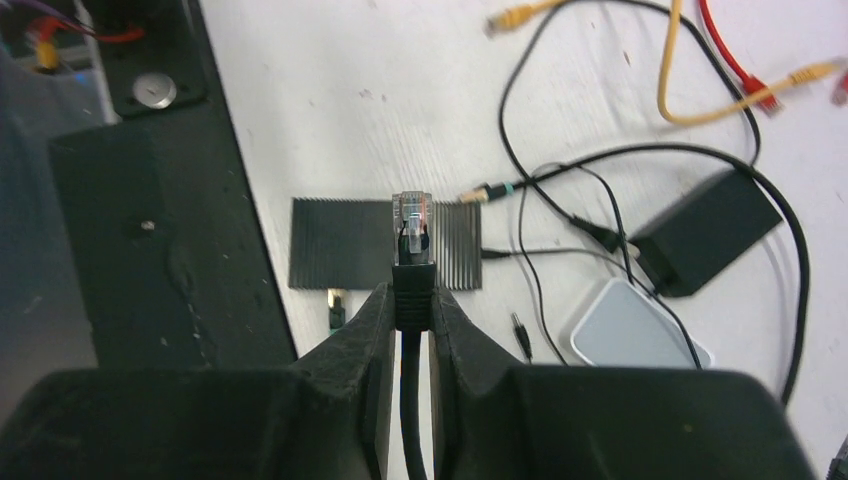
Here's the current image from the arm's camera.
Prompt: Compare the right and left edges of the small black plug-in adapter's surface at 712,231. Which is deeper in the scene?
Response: The right edge

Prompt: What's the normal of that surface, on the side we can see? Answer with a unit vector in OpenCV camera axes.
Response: [0.10, -0.17, -0.98]

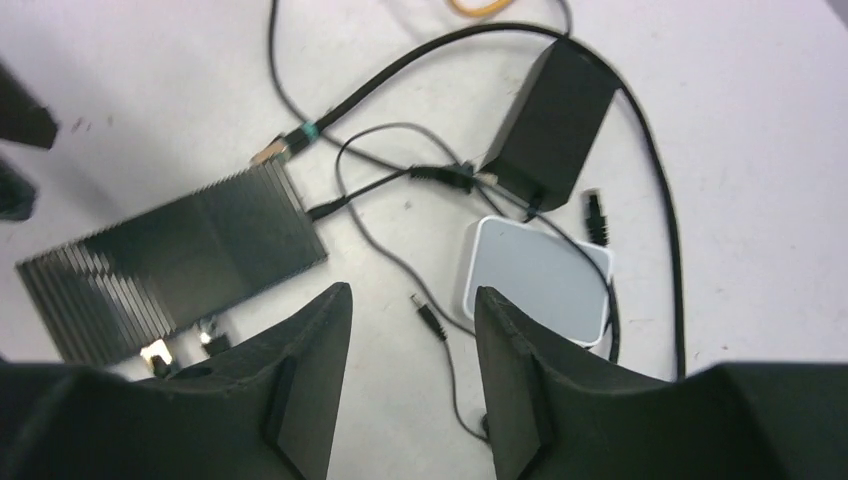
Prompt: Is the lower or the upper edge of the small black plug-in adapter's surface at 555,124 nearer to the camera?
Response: The lower edge

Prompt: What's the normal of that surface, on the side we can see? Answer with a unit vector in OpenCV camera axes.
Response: [0.25, -0.14, -0.96]

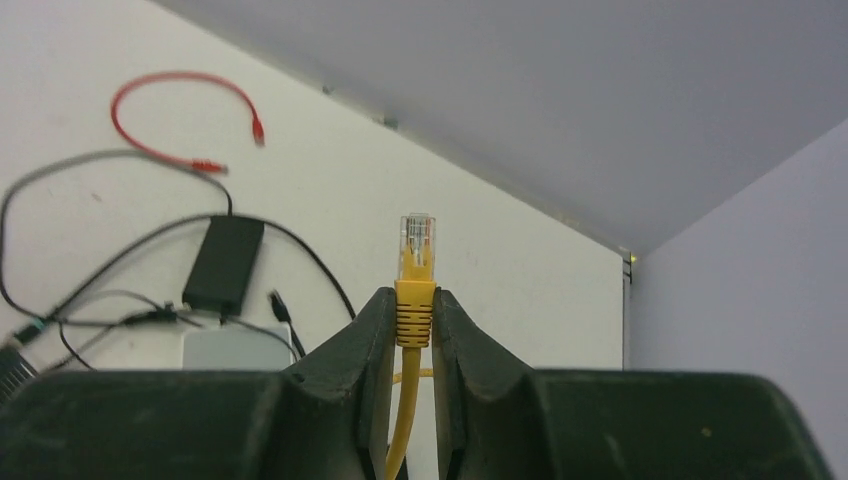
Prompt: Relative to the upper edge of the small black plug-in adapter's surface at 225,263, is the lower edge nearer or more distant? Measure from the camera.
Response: Nearer

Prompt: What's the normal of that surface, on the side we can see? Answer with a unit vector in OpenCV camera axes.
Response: [0.36, -0.54, -0.76]

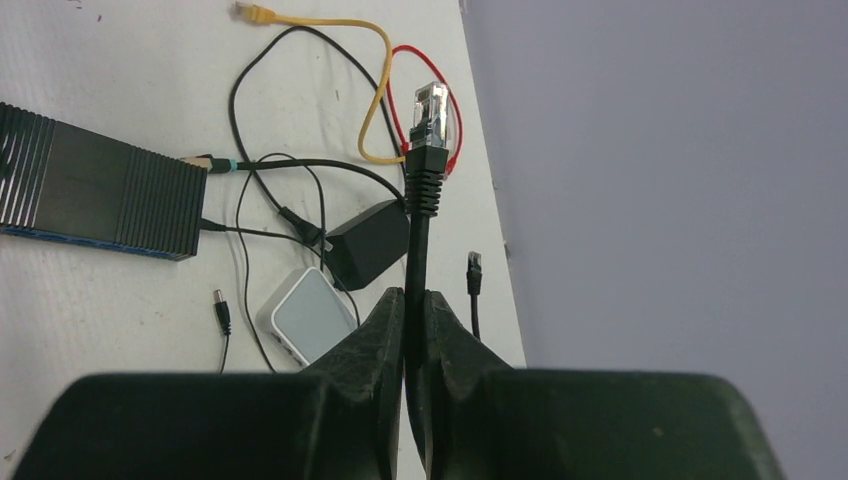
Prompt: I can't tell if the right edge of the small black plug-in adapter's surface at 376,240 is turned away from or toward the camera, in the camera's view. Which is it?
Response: Away from the camera

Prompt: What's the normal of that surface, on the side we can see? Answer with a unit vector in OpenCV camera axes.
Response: [0.81, -0.16, -0.57]

